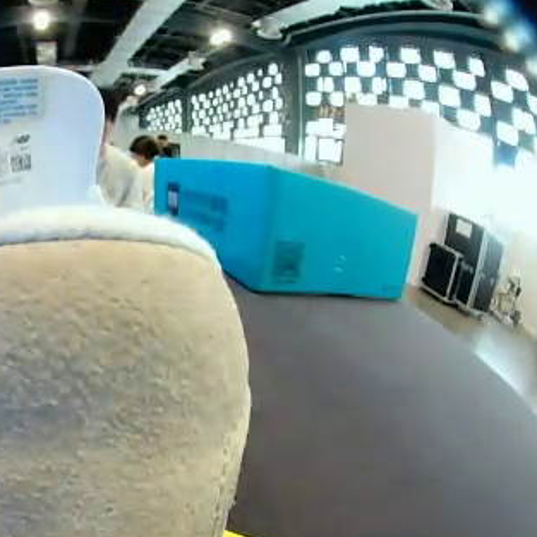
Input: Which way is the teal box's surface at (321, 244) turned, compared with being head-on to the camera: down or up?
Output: Down.
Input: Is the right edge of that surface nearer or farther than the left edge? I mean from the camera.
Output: Farther.
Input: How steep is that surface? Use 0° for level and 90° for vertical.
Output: 90°.
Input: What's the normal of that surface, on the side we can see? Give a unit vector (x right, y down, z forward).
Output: [0.56, 0.31, -0.77]
